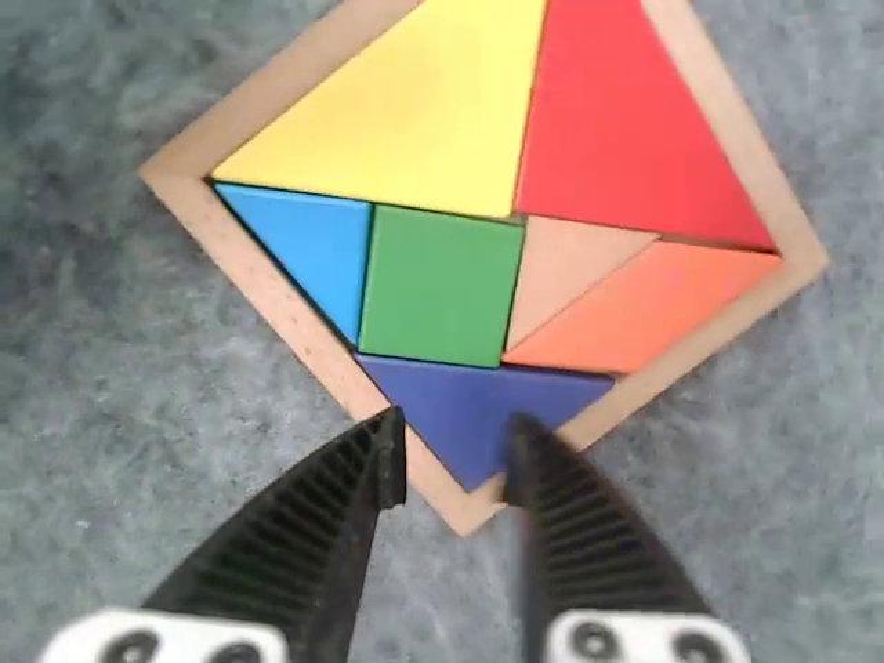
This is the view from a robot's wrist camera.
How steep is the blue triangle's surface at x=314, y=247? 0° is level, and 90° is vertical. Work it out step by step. Normal (right, down, forward): (0.09, 0.30, -0.95)
Up: (0.13, 0.25, -0.96)
Result: 4 degrees
